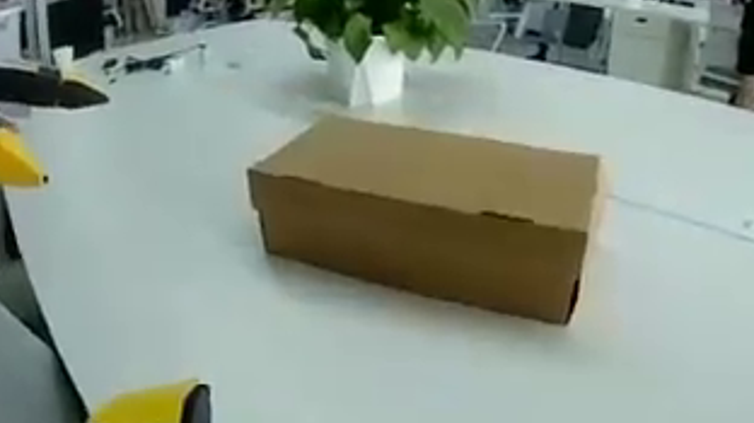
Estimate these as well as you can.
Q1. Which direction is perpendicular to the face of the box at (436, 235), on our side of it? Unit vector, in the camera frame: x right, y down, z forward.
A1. (-0.44, 0.48, -0.76)

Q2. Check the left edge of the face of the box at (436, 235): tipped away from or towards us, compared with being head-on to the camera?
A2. away

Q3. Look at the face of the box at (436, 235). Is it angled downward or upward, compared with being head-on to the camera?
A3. down

